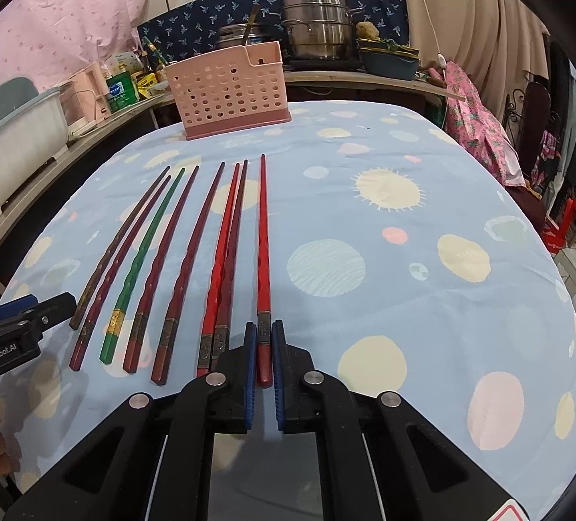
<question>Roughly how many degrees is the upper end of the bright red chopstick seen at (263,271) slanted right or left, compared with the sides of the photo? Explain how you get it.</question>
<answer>Ends: upper (262,154); lower (264,387)
Result: 0°</answer>
